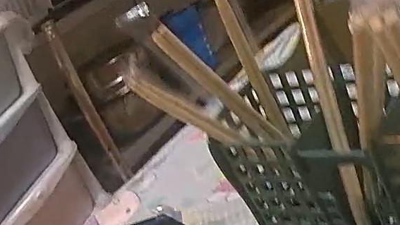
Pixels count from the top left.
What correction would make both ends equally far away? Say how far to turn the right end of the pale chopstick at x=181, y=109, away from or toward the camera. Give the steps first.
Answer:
Ends: right x=244, y=146; left x=119, y=71
Axis, left to right (right, down, forward): (0.84, 0.49, 0.21)
Result: Turn it toward the camera by 10°
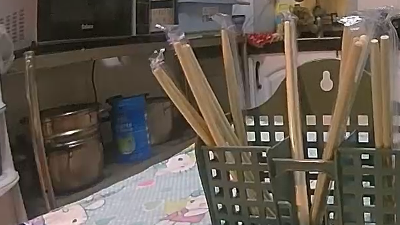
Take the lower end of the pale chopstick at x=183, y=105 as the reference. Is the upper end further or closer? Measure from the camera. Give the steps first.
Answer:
Ends: upper x=154, y=64; lower x=213, y=145
Axis, lower to upper (right, down, forward): (-0.60, -0.77, -0.23)
Result: Closer
